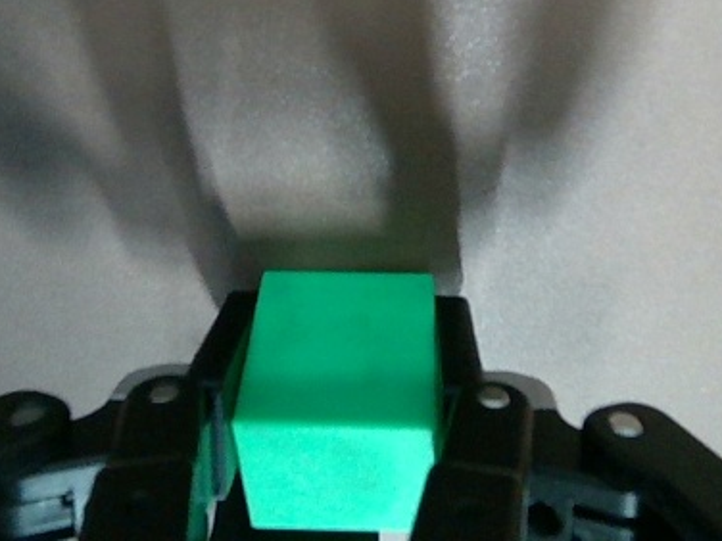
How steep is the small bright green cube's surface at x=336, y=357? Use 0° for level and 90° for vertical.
90 degrees
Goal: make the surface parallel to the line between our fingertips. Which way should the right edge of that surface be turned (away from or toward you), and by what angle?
Turn it 3 degrees toward me
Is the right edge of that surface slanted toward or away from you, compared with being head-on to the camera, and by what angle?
2 degrees toward
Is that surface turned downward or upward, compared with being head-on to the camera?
Up
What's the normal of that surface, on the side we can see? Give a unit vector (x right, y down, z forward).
x=0.00, y=-0.69, z=-0.72
